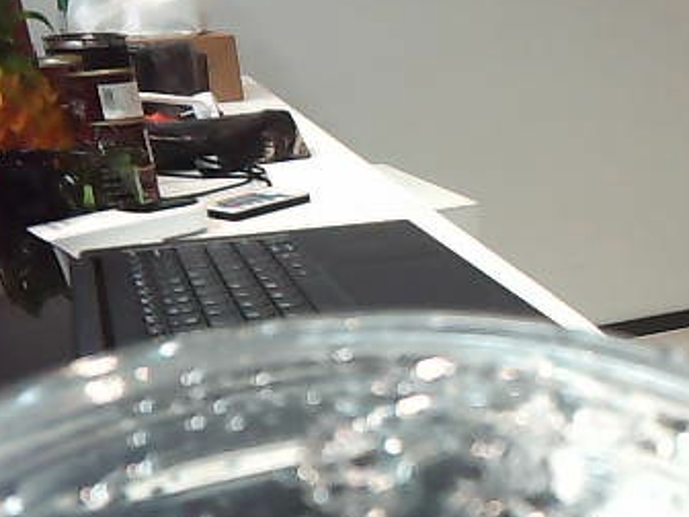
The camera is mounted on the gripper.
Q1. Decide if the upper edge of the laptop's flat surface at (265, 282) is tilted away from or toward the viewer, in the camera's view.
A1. away from the viewer

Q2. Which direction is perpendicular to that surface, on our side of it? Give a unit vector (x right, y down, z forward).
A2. x=-0.07, y=-0.96, z=-0.27

